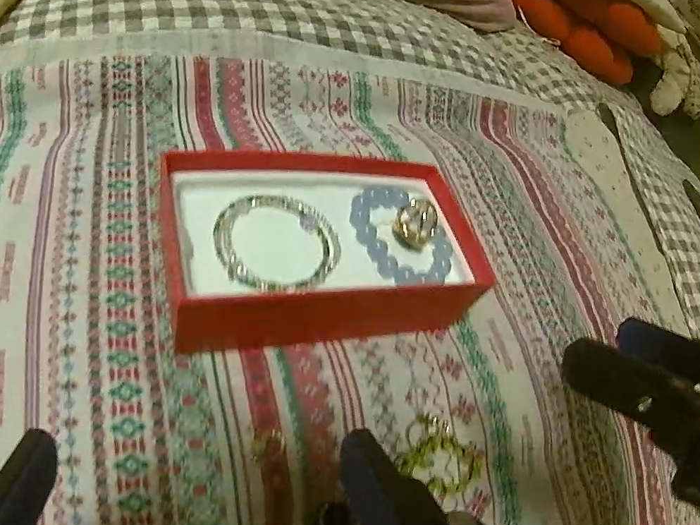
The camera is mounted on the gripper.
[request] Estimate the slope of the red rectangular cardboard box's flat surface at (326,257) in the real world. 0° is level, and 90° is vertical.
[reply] 3 degrees
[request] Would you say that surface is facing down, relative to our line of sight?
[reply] no
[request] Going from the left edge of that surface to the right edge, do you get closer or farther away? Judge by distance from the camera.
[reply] farther away
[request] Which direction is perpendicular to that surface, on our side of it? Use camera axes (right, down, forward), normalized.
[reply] (0.36, -0.51, -0.78)
